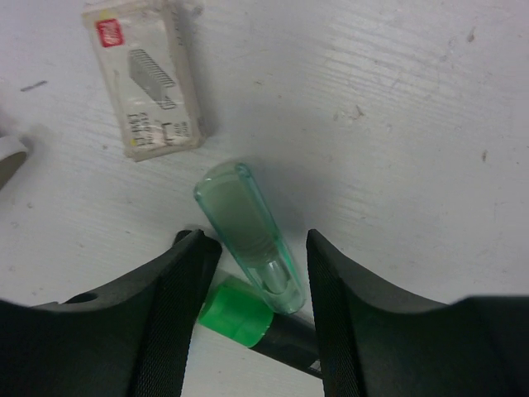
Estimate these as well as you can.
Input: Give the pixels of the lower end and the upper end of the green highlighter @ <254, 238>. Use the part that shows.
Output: <295, 312> and <215, 167>
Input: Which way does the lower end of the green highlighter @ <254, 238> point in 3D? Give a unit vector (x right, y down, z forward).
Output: [0.42, 0.83, 0.37]
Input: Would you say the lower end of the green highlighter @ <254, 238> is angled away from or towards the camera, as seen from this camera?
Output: Away.
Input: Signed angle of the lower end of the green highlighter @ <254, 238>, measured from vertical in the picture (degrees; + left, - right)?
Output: -29
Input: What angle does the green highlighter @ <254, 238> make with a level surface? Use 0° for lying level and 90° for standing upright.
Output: 3 degrees.
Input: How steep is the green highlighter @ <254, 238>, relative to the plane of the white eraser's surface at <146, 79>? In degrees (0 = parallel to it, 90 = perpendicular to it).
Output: 2 degrees.
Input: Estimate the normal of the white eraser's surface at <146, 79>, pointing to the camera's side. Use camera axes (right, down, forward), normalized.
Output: [-0.04, 0.39, -0.92]
